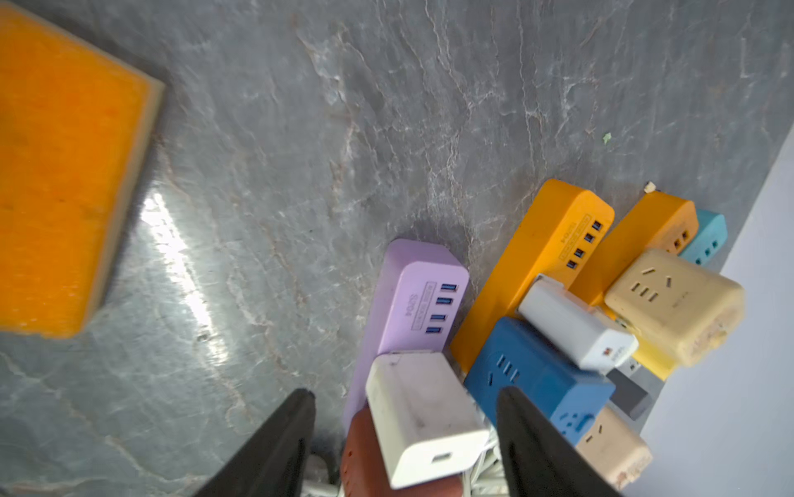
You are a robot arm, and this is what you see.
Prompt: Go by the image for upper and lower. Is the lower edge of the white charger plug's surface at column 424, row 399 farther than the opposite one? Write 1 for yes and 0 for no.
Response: 0

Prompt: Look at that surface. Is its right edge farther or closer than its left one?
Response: farther

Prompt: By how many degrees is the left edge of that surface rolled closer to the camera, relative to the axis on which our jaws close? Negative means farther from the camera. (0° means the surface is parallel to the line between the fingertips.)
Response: 16

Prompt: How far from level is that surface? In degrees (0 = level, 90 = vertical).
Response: 85 degrees

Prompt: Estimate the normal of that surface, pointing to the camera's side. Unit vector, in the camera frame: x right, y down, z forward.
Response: x=0.26, y=-0.87, z=-0.42

